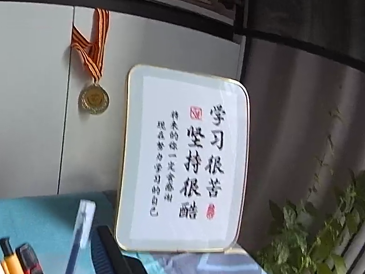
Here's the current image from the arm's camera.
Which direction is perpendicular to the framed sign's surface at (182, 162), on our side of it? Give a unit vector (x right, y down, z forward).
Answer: [0.43, -0.08, -0.90]
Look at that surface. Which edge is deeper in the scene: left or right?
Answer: right
